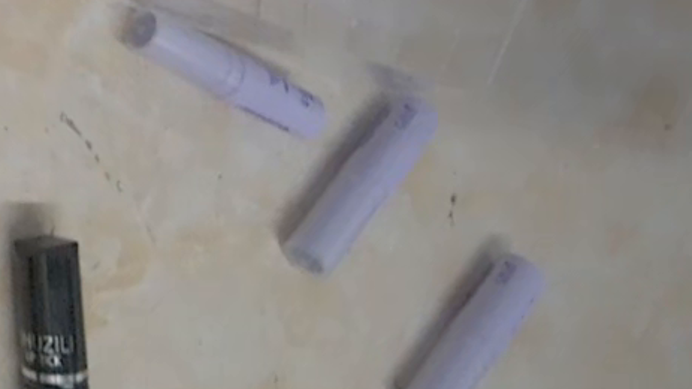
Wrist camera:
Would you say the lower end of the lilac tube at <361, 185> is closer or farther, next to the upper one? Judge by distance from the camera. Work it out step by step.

Ends: lower <300, 267>; upper <424, 102>
Axis, upper to lower (right, down, forward): (-0.53, 0.71, -0.46)
Result: Closer.

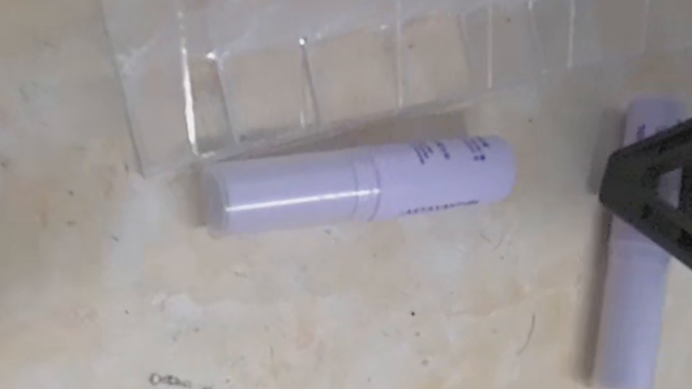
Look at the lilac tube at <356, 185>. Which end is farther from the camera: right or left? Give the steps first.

Ends: right <515, 165>; left <205, 204>
Axis, left to right (right, down, forward): (0.89, -0.11, 0.44)
Result: Right.

